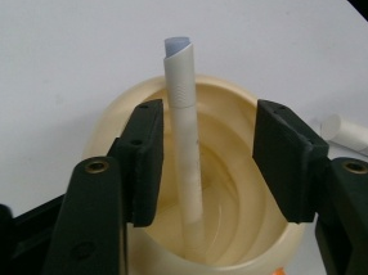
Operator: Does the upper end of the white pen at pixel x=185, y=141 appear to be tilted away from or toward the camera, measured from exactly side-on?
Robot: toward
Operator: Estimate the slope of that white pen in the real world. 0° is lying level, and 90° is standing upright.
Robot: 47°
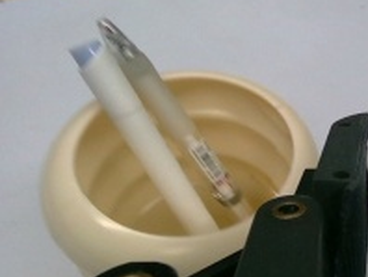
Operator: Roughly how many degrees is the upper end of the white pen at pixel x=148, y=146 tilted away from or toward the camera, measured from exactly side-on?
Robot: 14° toward
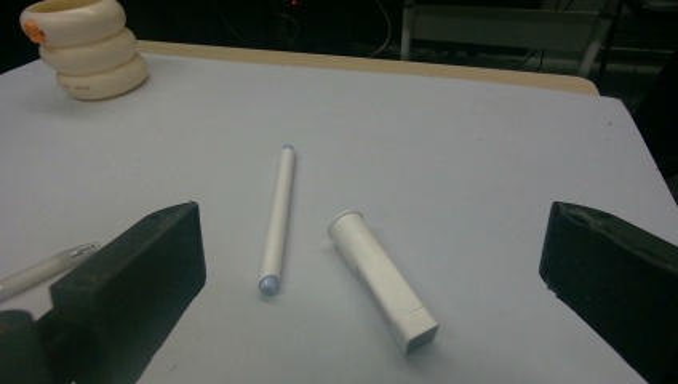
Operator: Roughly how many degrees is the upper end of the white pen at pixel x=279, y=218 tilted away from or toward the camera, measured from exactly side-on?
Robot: 46° away
